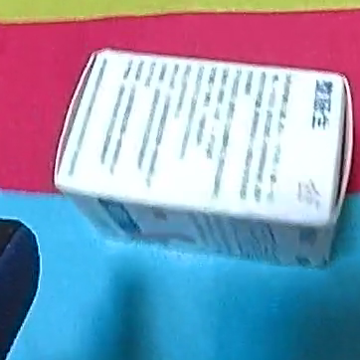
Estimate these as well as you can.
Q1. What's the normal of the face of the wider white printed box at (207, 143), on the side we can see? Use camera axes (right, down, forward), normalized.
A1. x=-0.18, y=-0.34, z=-0.92

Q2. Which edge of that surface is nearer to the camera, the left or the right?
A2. Right.

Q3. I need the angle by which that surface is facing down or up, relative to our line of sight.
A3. Up by 23°.

